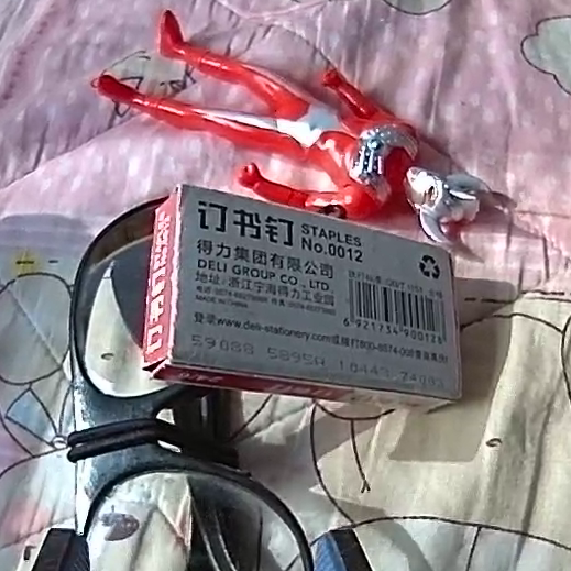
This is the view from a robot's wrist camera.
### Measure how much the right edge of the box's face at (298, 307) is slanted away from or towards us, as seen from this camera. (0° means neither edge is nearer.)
29° away

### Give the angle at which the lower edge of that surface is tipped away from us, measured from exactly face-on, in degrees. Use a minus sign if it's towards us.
-16

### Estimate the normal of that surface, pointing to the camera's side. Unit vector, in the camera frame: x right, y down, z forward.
[0.46, -0.27, -0.85]

